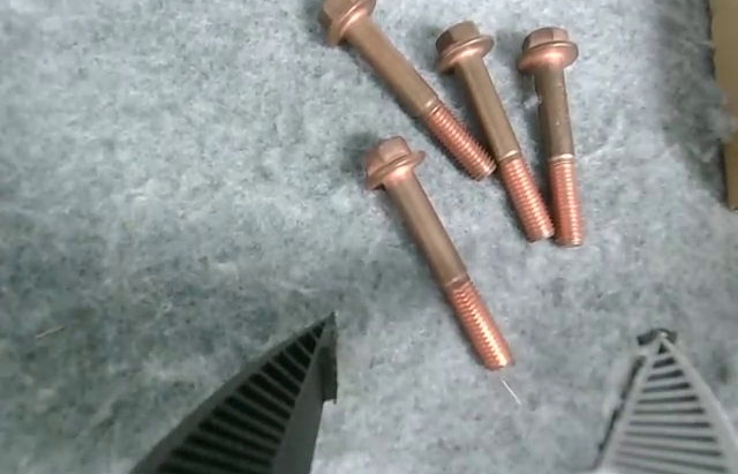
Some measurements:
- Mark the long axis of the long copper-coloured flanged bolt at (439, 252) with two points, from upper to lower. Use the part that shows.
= (380, 142) and (501, 367)
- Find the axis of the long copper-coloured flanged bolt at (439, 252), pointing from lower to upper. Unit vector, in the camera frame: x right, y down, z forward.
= (-0.47, -0.88, 0.07)
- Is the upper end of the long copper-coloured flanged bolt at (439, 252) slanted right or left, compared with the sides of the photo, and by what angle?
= 28 degrees left
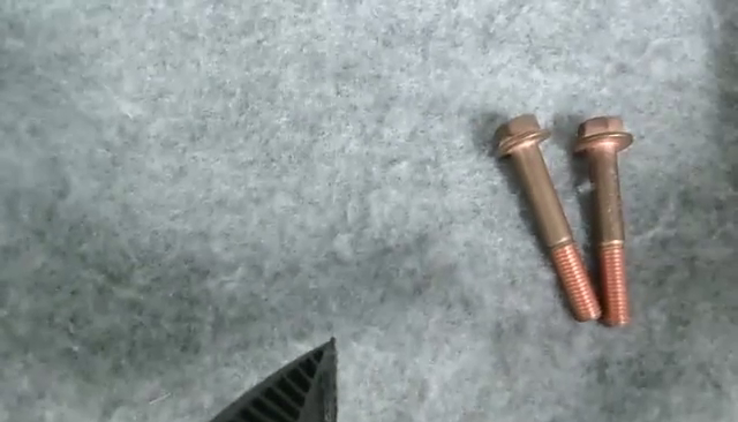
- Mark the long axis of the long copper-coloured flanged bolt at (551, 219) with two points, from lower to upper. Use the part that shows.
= (590, 320) and (512, 119)
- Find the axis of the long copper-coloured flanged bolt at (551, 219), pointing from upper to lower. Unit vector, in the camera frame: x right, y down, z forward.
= (0.33, 0.92, -0.19)
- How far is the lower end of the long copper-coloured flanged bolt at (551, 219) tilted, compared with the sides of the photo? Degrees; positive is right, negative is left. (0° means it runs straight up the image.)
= 21
